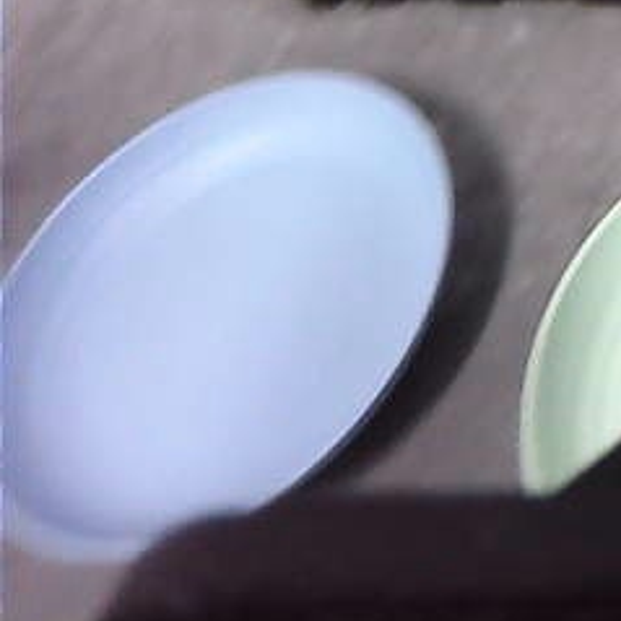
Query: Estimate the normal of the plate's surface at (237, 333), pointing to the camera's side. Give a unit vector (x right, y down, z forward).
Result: x=-0.53, y=-0.43, z=-0.73
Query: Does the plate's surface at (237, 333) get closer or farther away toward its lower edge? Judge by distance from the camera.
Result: closer
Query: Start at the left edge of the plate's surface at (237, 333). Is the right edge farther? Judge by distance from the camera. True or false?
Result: false
